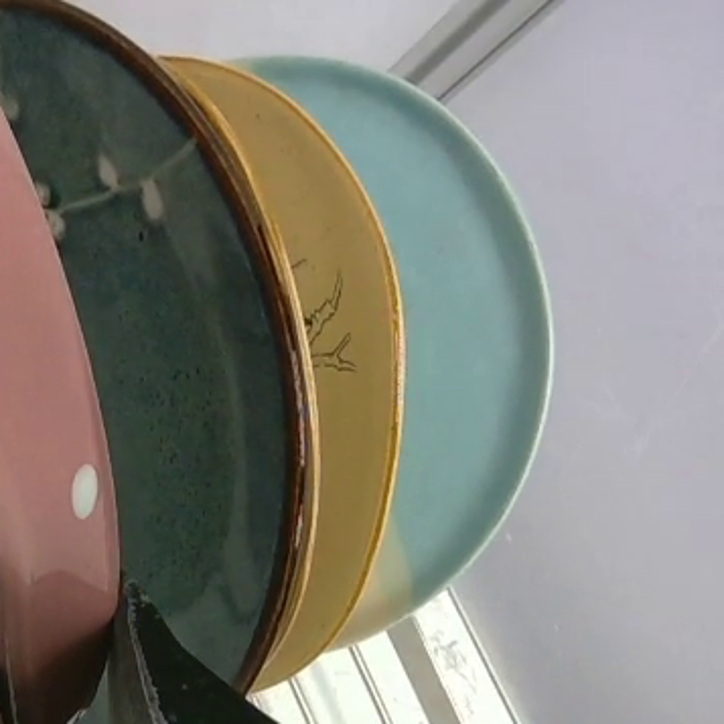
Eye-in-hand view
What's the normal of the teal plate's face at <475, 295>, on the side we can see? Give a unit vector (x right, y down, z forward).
[-0.14, -0.03, -0.99]
